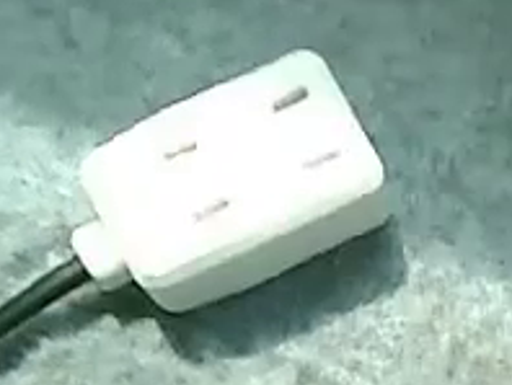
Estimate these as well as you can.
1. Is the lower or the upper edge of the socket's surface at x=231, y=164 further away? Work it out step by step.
Normal (right, down, forward): [-0.18, -0.39, -0.91]
Result: Upper.
